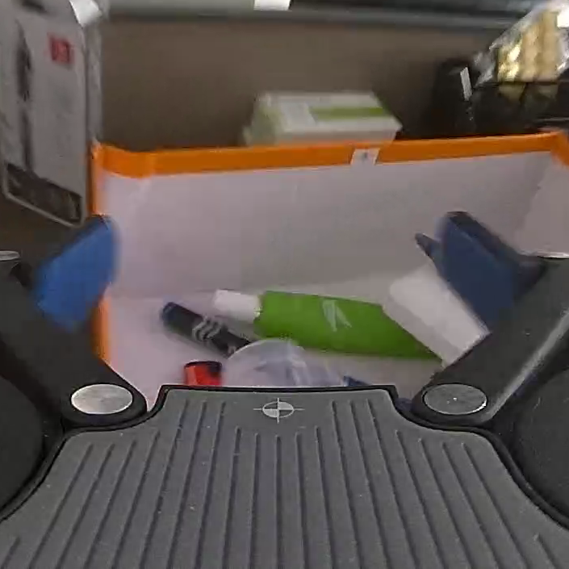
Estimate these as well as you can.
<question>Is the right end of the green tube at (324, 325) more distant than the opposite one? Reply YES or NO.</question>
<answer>YES</answer>
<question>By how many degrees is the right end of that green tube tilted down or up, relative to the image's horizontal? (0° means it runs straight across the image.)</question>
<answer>12° down</answer>
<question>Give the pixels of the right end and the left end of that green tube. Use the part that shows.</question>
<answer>(436, 346) and (214, 298)</answer>
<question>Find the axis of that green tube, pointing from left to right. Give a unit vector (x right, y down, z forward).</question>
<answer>x=0.97, y=0.24, z=0.07</answer>
